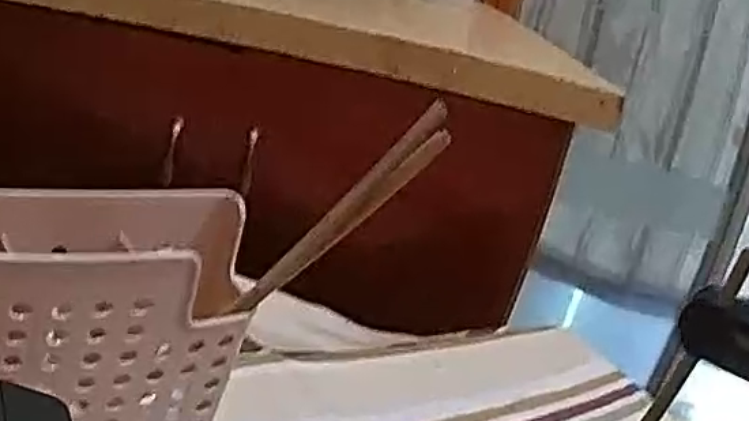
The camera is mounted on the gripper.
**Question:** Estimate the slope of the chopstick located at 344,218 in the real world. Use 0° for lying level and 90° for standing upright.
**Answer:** 58°.

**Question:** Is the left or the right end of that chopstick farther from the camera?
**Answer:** The left end.

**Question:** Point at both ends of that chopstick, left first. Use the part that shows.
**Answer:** 230,317 and 452,113

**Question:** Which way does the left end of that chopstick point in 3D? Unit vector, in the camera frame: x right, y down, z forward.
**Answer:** (-0.74, 0.65, 0.18)

